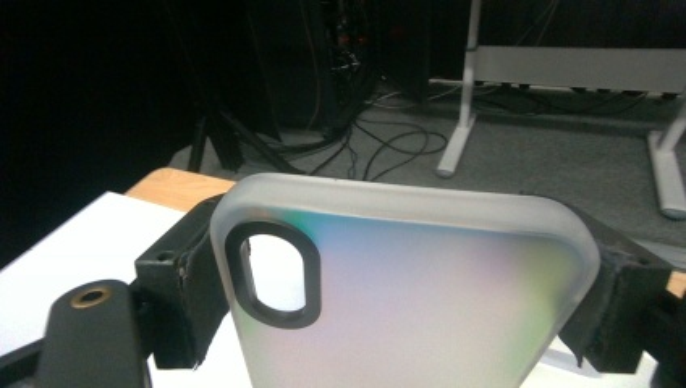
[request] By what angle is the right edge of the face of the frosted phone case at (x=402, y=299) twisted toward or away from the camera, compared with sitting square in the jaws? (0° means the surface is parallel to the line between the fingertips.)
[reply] 6° toward the camera
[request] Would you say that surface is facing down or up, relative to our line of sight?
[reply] down
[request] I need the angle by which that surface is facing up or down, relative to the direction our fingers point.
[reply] 11° down
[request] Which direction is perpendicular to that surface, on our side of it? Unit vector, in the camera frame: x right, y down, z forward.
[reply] x=-0.11, y=0.48, z=-0.87
